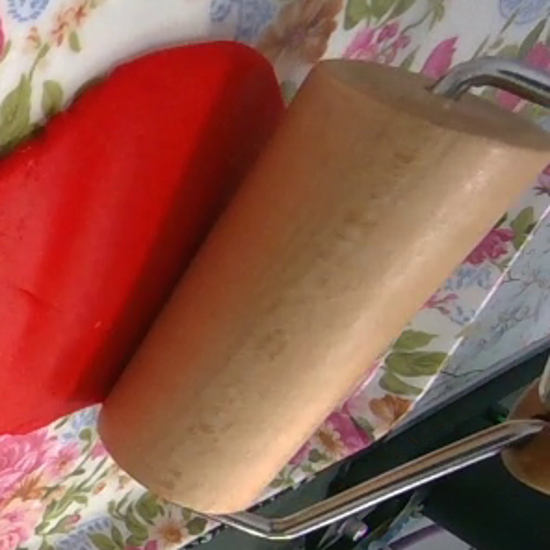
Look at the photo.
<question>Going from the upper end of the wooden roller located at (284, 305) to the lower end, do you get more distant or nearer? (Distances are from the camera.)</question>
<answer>More distant.</answer>
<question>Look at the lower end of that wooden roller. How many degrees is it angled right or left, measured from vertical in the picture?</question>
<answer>Left by 36 degrees.</answer>
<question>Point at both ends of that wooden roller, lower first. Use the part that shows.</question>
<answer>(150, 489) and (445, 84)</answer>
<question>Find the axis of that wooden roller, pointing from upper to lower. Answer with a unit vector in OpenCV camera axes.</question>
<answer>[-0.47, 0.81, 0.35]</answer>
